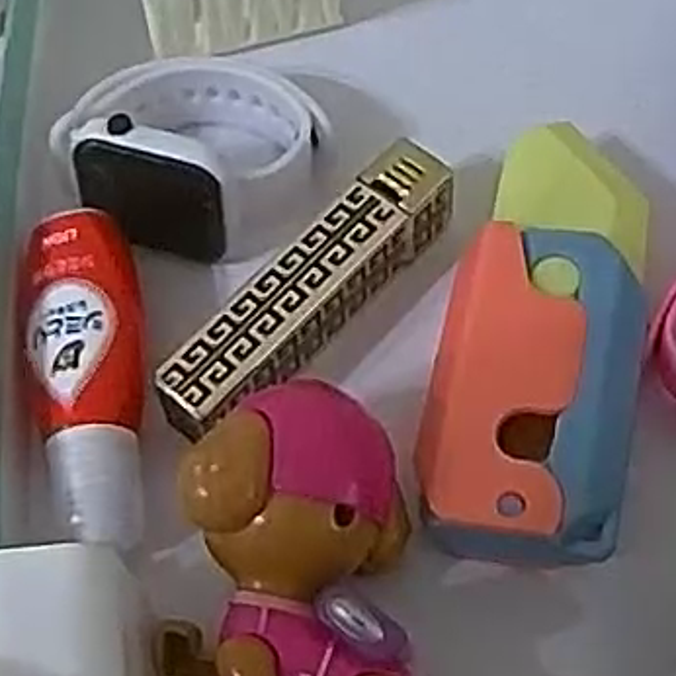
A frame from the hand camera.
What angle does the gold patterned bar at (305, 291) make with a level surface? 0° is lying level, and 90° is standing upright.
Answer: 2°.
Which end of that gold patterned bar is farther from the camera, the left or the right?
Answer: Right.
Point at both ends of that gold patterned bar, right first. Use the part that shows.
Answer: (446, 163) and (166, 420)
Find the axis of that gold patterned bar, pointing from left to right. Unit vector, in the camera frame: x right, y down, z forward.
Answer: x=0.67, y=-0.64, z=0.36
